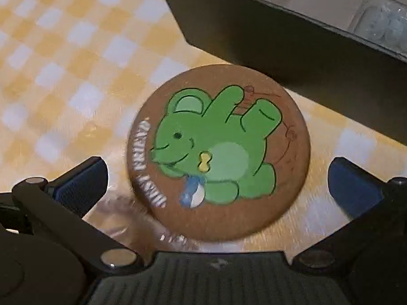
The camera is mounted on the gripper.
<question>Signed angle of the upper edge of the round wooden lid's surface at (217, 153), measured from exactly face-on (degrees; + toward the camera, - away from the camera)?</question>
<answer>-17</answer>
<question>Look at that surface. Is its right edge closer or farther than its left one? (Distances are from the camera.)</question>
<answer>closer</answer>
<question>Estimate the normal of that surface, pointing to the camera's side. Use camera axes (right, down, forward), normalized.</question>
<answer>[-0.20, -0.30, -0.93]</answer>
